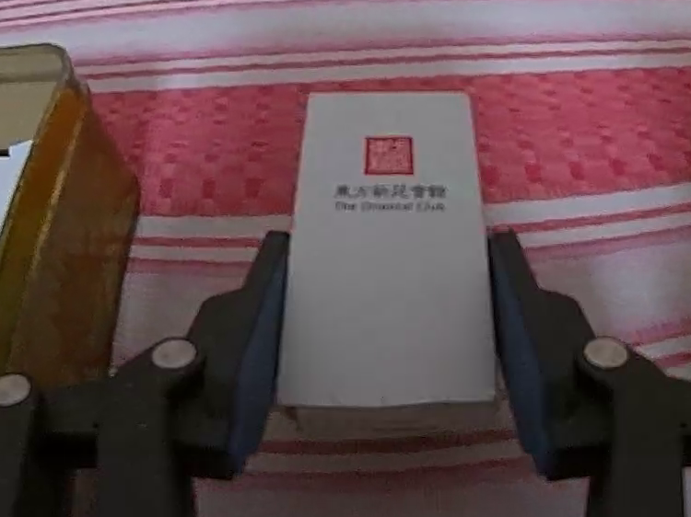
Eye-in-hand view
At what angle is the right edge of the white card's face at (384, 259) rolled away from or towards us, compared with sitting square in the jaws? 1 deg towards
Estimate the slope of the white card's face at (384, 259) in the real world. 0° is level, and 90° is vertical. 1 deg
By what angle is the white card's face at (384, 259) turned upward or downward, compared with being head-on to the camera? 26 deg up
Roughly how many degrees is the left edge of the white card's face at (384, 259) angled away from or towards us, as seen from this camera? 0 deg
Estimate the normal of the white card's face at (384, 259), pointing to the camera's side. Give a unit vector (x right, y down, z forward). (-0.06, -0.44, -0.90)
